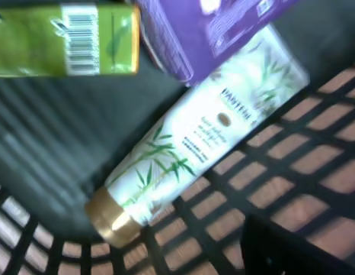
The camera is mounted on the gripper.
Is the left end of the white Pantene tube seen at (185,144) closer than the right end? Yes
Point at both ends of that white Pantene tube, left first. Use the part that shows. (94,226) and (294,44)
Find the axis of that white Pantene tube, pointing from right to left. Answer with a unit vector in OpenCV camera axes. [-0.71, 0.65, -0.28]
